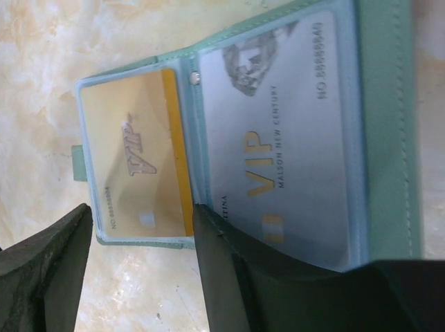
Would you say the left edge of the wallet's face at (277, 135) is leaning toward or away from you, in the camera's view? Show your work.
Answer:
Normal (right, down, forward): (-0.44, 0.14, -0.89)
Result: Away.
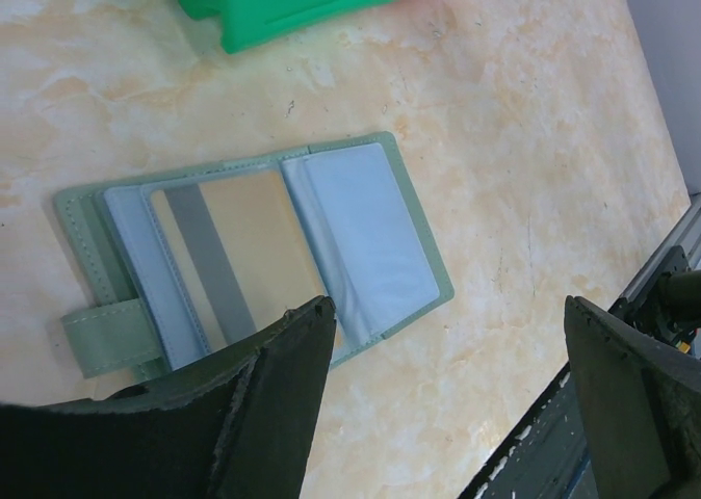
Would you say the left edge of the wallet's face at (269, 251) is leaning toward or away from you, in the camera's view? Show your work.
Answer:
Normal (right, down, forward): (0.55, -0.20, -0.81)
Result: Toward.
